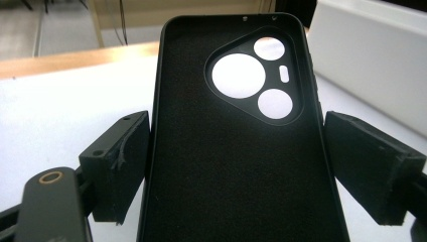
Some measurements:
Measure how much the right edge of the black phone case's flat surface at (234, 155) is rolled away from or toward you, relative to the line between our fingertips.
0 degrees

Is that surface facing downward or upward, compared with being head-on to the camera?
upward

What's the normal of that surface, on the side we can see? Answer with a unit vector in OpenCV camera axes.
(-0.01, -0.42, -0.91)

